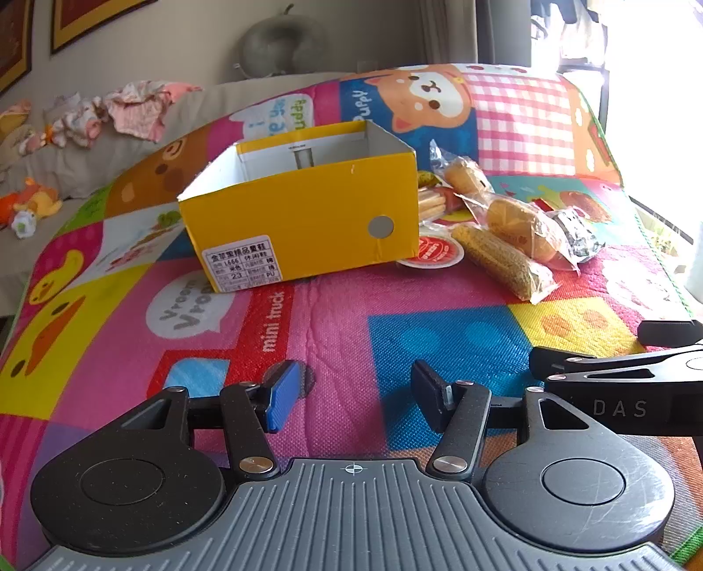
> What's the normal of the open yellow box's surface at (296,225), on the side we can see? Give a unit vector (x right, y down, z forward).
x=0.16, y=0.59, z=-0.79
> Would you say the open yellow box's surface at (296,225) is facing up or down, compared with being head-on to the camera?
Down
